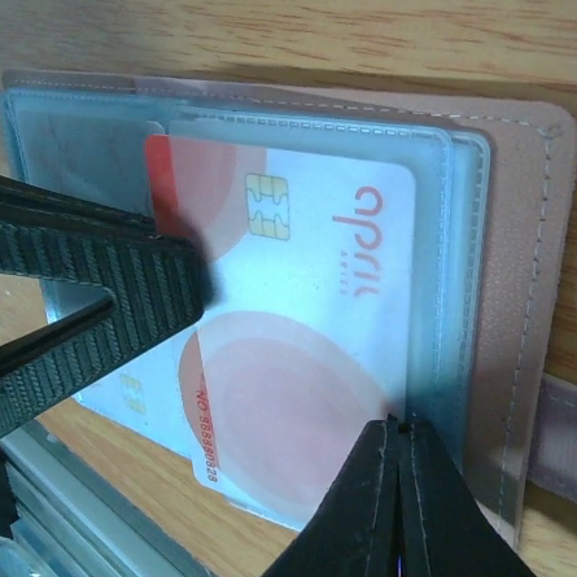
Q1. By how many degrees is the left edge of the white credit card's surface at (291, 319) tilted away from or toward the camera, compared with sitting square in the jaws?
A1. away from the camera by 29°

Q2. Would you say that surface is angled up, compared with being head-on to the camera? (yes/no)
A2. no

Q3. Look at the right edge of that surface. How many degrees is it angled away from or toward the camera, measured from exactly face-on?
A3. toward the camera by 43°

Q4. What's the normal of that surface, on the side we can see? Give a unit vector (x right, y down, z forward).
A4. [-0.64, 0.33, -0.69]

